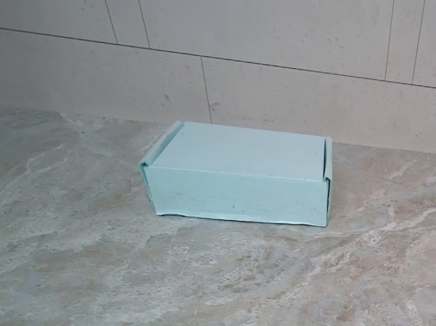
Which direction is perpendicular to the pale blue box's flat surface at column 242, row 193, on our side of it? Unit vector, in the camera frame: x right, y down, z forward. [-0.26, 0.33, -0.91]
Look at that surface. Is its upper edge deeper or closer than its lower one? Closer
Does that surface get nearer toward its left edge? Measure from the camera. No
